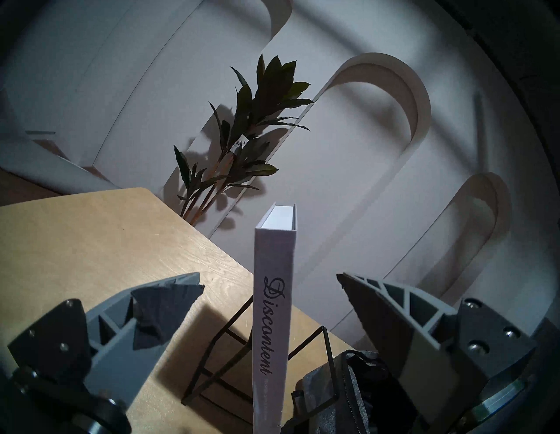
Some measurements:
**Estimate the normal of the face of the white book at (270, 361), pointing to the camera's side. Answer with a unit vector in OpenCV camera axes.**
(-0.03, 0.17, -0.99)

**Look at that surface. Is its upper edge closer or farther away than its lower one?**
Closer.

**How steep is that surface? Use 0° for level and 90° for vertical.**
88°.

